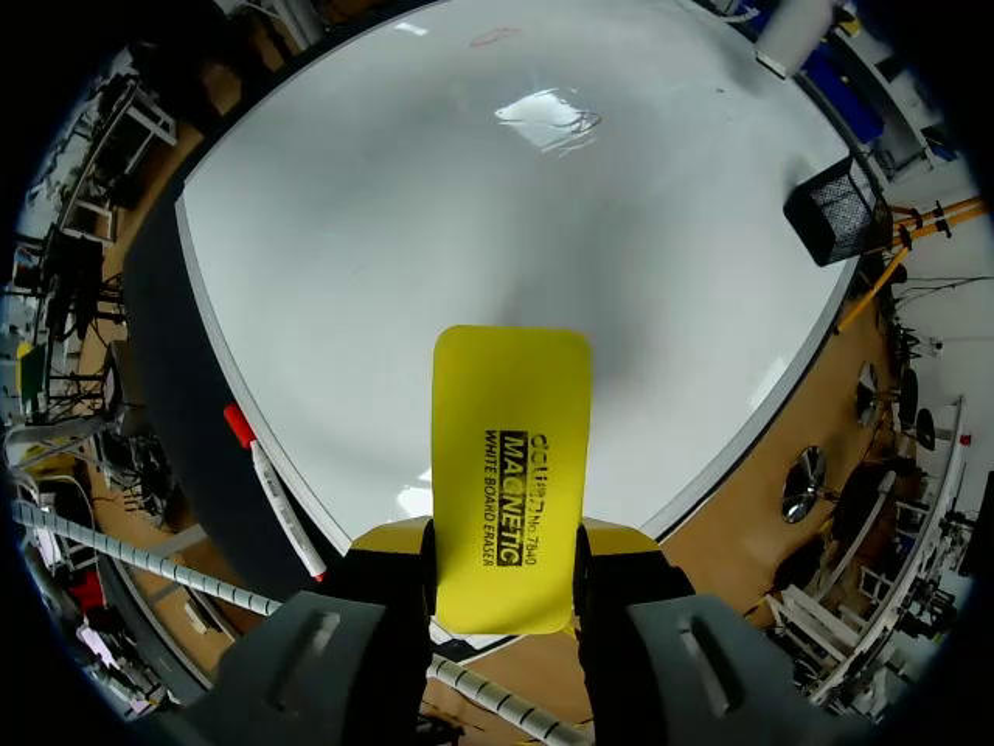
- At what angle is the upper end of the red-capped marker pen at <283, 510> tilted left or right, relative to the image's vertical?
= Left by 27 degrees
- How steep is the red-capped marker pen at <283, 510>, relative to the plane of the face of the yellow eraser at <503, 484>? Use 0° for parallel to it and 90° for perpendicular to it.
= 3 degrees
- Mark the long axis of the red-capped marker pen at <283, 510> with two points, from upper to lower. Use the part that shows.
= <253, 440> and <321, 576>
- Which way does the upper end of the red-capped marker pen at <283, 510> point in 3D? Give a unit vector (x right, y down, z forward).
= (-0.41, -0.91, 0.03)
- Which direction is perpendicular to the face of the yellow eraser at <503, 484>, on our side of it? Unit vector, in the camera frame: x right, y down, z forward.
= (0.03, -0.10, -0.99)
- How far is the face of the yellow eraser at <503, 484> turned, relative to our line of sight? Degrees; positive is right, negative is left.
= 3
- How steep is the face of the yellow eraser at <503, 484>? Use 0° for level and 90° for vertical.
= 6 degrees
